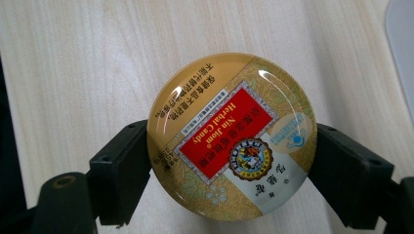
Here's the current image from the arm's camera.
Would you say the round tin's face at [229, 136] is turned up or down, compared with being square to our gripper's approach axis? up
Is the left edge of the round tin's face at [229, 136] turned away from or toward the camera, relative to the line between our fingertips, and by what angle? 2° away
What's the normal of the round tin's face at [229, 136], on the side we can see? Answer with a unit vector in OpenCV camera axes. x=-0.02, y=0.05, z=-1.00
